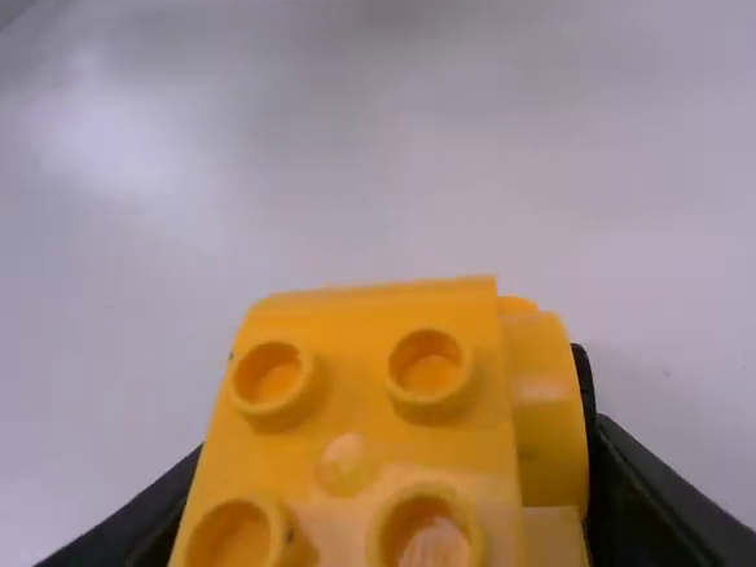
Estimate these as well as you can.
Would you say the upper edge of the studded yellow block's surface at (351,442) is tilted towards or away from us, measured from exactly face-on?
Away.
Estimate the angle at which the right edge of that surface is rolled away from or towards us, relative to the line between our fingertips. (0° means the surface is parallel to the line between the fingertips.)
Towards by 7 deg.
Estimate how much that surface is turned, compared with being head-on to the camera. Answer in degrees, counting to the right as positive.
-15
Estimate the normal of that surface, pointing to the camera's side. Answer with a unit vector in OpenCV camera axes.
[-0.20, -0.55, -0.81]
